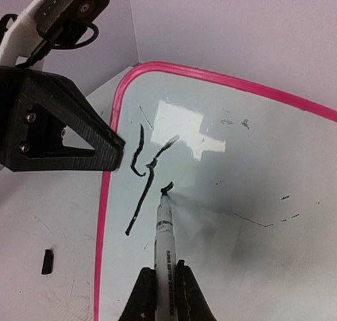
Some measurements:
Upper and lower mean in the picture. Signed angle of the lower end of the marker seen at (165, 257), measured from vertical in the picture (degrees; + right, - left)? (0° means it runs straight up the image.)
0
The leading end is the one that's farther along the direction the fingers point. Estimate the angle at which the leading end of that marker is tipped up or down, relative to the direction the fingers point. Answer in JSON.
{"direction": "up", "degrees": 1}
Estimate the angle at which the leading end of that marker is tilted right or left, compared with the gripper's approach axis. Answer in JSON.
{"direction": "none", "degrees": 0}
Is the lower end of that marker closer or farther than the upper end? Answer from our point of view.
Closer.
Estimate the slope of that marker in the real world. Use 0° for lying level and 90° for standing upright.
25 deg.
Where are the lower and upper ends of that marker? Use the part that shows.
(165, 320) and (164, 194)
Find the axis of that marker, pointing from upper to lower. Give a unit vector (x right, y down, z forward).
[0.02, 0.46, -0.89]
